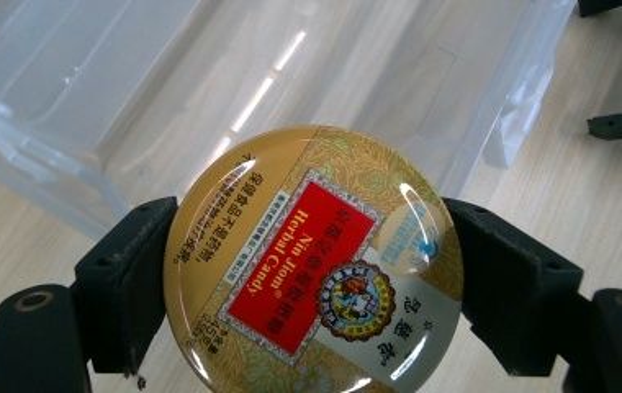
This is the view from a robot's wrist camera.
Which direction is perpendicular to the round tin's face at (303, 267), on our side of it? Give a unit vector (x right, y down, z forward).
x=0.10, y=-0.11, z=-0.99
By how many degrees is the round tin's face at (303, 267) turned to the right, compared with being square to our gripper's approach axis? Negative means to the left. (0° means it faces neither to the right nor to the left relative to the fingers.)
0
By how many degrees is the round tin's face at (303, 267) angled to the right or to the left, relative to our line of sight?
right by 5 degrees
